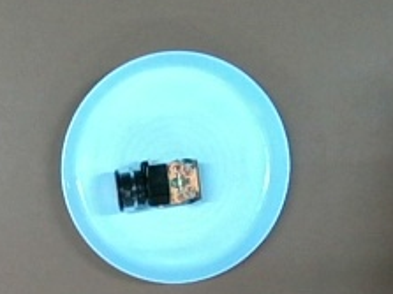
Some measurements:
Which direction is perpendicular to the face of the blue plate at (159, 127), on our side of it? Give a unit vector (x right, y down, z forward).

(0.12, -0.06, -0.99)

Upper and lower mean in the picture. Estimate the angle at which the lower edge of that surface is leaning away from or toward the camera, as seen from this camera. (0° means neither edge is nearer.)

toward the camera by 5°

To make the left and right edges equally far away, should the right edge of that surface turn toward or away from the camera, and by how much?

turn it toward the camera by 4°

